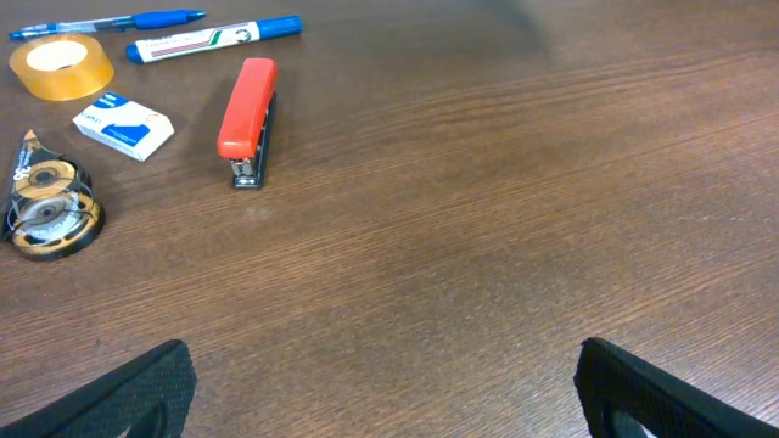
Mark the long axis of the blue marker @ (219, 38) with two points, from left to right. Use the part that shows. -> (127, 55) and (302, 23)
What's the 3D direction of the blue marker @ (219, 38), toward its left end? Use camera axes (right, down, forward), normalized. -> [-0.88, 0.34, -0.34]
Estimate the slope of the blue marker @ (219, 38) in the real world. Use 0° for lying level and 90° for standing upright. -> 0°
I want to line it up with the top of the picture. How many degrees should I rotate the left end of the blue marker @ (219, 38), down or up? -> Turn it up by 10°
